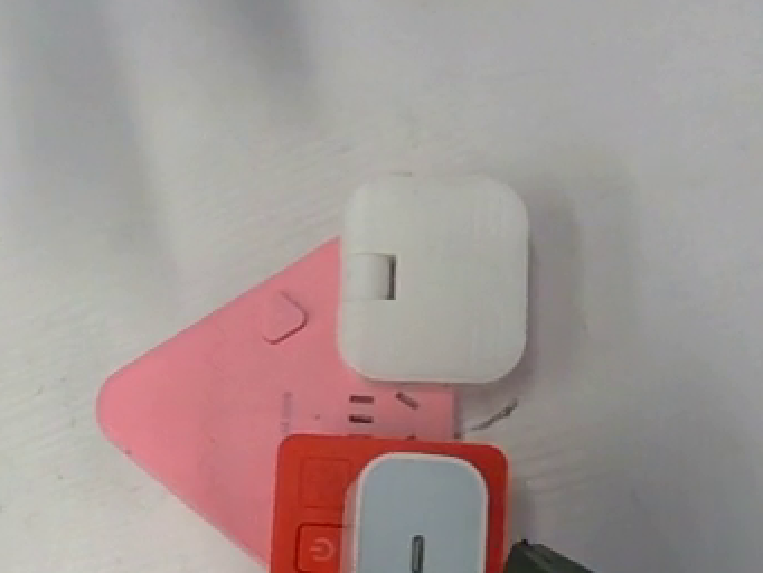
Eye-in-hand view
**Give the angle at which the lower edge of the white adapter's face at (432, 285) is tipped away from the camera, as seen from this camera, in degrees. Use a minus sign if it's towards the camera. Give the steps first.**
Normal (right, down, forward): x=0.00, y=-0.28, z=-0.96
Result: -16

